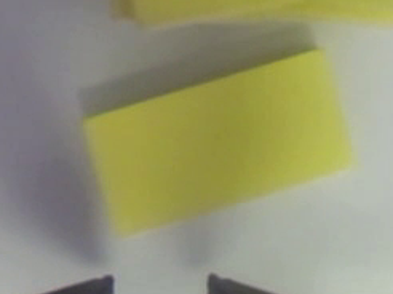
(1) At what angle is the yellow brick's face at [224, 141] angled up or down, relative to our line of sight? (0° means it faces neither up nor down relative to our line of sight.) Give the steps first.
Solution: Normal (right, down, forward): x=0.03, y=0.06, z=-1.00
Result: 3° down
